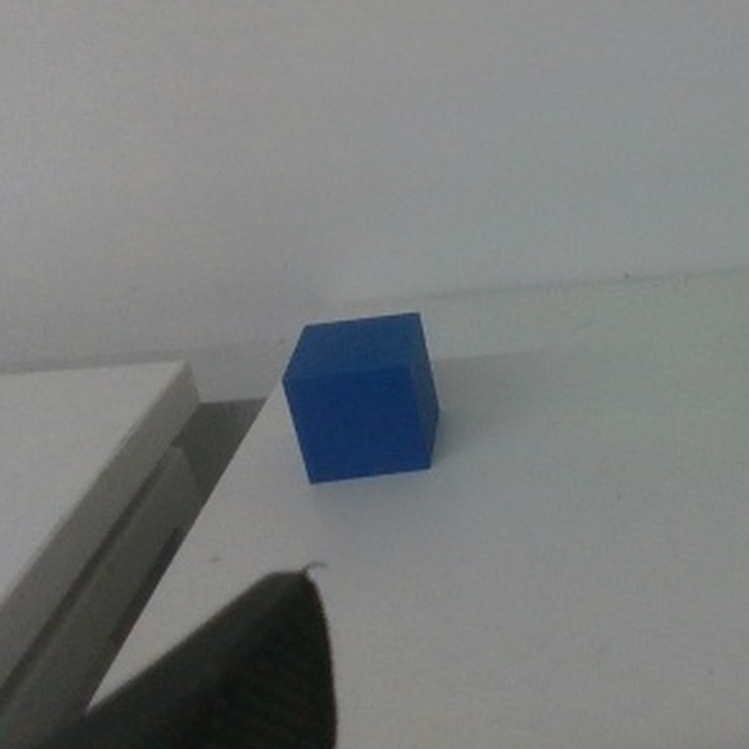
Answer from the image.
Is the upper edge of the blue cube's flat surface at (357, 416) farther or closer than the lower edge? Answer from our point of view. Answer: Closer.
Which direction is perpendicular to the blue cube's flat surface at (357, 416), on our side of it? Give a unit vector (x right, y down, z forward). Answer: x=-0.09, y=0.52, z=-0.85
